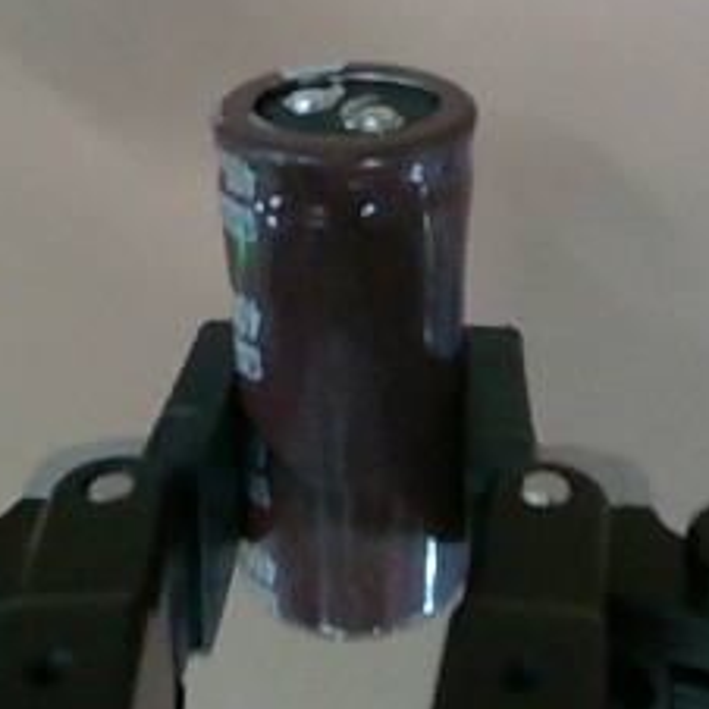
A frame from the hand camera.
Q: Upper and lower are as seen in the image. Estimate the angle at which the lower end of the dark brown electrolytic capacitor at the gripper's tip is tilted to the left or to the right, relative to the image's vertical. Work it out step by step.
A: Ends: lower (368, 635); upper (339, 69)
Result: to the right by 3 deg
